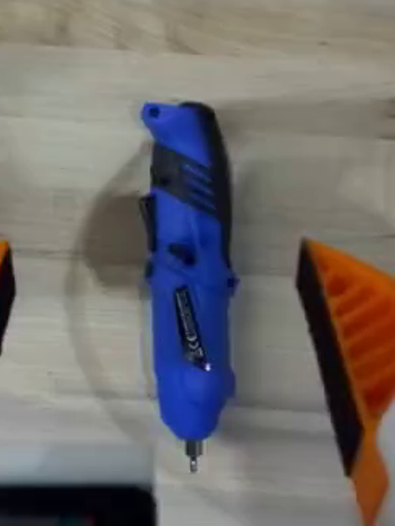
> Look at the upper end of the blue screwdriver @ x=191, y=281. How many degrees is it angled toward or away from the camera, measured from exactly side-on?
toward the camera by 8°
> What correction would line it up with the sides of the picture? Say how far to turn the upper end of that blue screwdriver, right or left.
turn it right by 1°
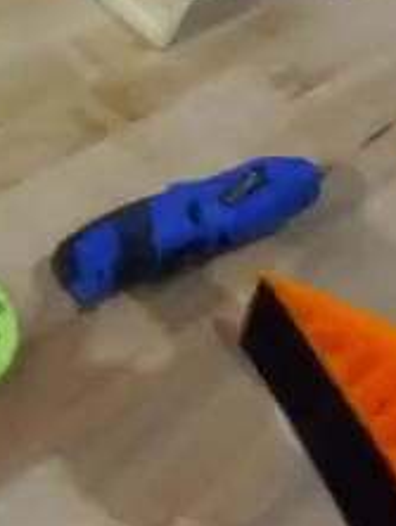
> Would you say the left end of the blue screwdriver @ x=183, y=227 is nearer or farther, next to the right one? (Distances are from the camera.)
nearer
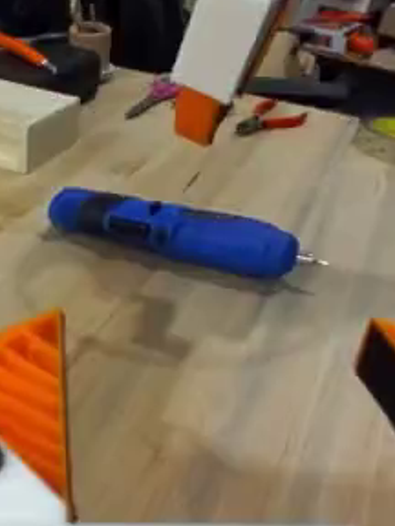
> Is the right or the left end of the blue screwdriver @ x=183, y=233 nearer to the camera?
the right end
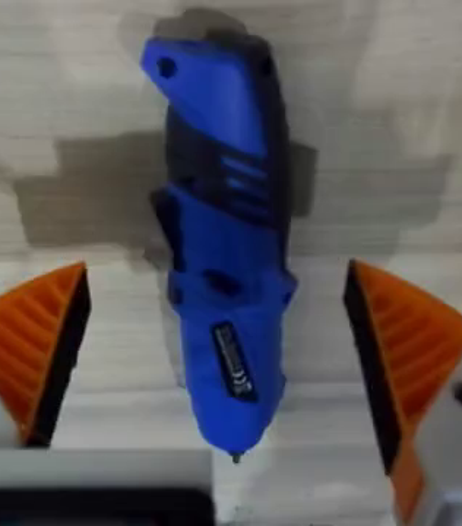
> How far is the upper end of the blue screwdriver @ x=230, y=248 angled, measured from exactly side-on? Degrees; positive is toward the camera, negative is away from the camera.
35
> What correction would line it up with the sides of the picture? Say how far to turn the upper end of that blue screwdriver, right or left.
turn it right by 3°
